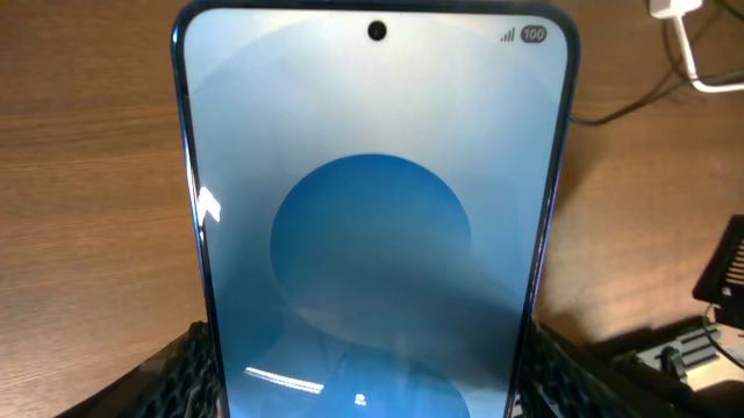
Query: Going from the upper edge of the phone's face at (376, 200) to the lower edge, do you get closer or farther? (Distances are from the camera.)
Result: Farther
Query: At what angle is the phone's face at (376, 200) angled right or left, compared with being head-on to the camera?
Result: 1° right
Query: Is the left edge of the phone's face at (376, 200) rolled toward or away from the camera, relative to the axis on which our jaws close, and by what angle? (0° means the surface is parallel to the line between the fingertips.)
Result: 0°
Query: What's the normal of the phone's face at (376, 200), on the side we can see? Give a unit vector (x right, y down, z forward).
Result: x=0.00, y=0.30, z=-0.95
